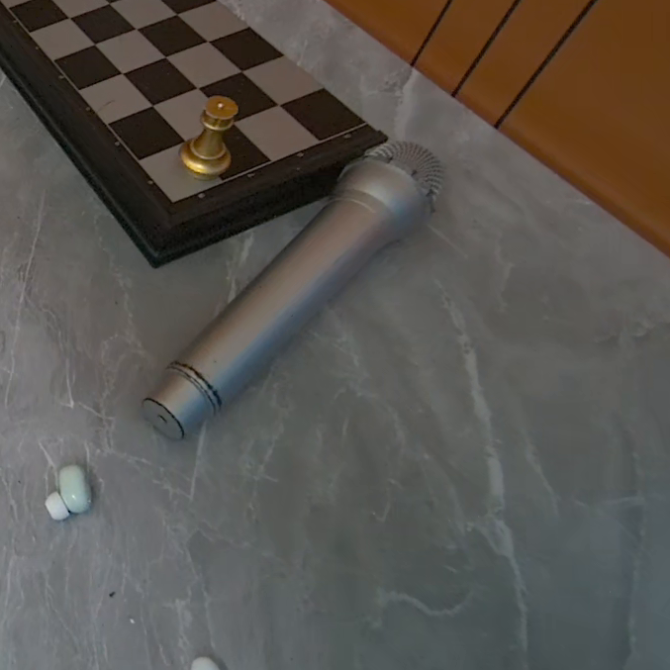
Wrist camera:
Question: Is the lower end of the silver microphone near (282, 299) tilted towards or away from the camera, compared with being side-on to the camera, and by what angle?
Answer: 38 degrees towards the camera

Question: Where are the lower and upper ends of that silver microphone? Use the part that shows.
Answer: (154, 428) and (429, 151)

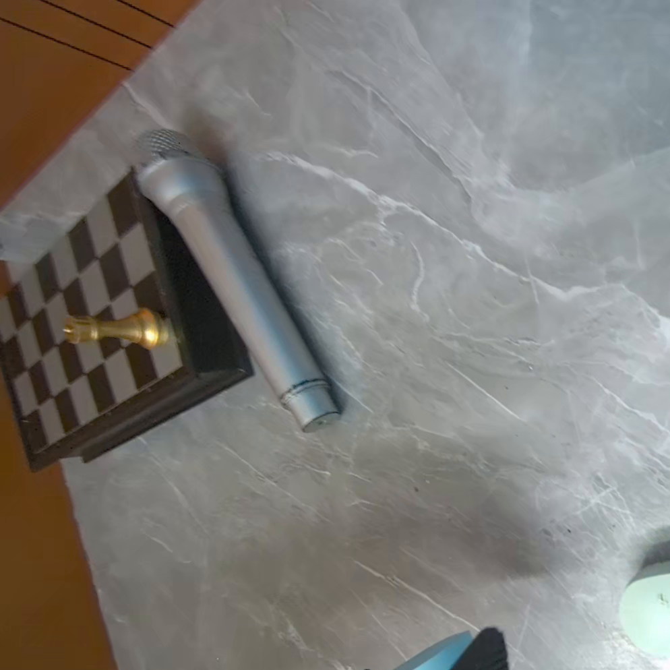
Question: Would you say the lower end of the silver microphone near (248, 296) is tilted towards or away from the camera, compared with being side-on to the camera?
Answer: towards the camera

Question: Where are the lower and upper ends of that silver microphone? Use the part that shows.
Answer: (324, 426) and (151, 130)

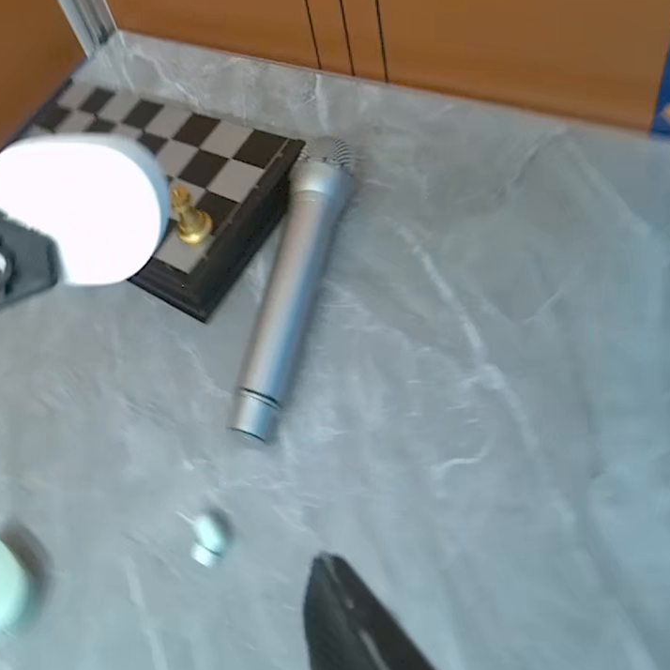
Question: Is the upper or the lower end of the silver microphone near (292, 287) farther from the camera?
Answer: the upper end

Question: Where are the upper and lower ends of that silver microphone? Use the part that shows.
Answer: (336, 139) and (247, 435)

